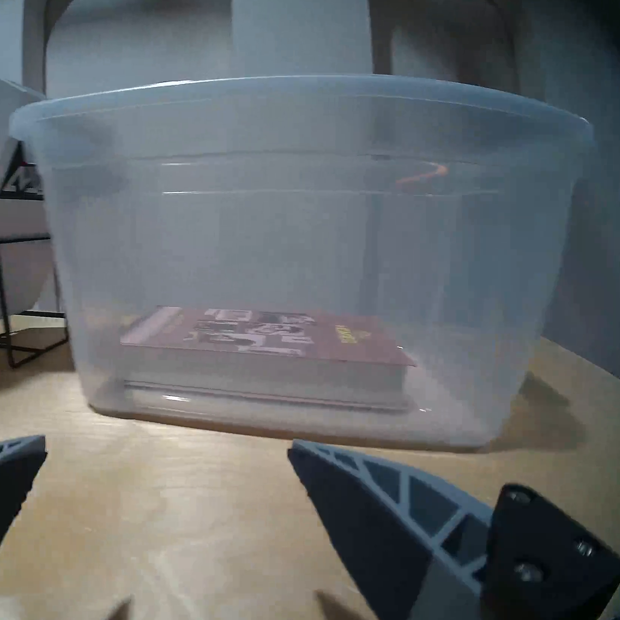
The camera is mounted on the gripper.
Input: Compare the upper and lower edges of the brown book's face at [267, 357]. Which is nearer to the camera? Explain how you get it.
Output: Normal (right, down, forward): [0.17, 0.29, -0.94]
Result: Upper
